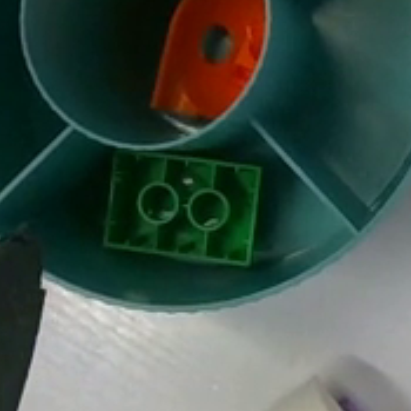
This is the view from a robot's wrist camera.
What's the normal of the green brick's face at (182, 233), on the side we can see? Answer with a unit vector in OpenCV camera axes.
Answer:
x=-0.21, y=-0.01, z=-0.98
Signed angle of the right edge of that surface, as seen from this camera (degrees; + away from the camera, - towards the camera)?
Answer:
-14
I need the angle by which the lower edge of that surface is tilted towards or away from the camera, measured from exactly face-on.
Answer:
away by 1 degree
